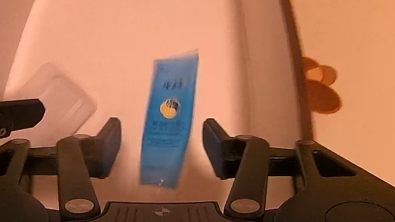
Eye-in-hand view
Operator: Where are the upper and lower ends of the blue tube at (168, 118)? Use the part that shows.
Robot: (177, 49) and (158, 186)
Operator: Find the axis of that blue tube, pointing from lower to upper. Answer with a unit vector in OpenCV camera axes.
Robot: [0.06, -0.89, 0.46]
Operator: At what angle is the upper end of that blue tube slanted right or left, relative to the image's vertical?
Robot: 8 deg right.
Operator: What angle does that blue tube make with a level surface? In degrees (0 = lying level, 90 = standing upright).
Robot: 10 deg.
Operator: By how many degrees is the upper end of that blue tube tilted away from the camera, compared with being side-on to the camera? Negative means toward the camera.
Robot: 27
